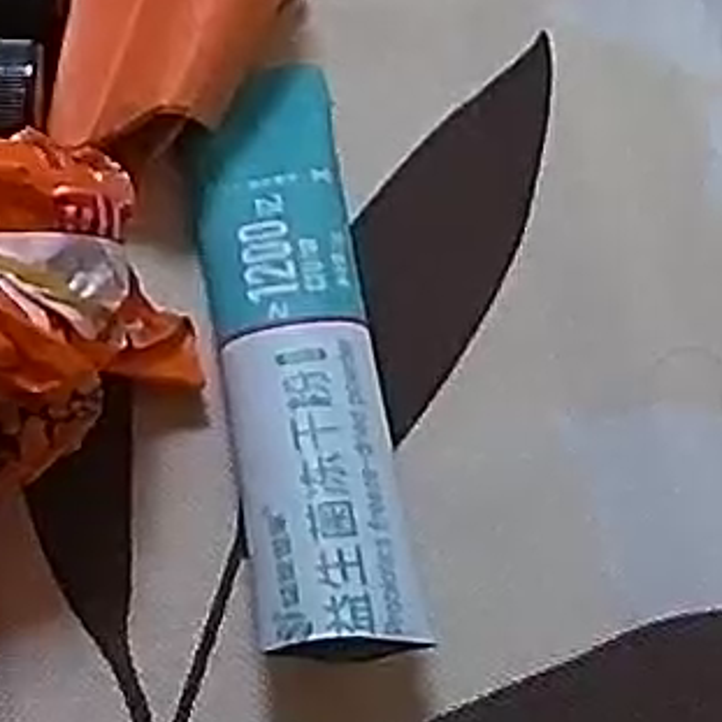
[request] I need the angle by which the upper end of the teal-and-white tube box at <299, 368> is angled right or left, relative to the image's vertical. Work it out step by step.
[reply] Ends: upper <250, 71>; lower <348, 660>
Result: left by 9°
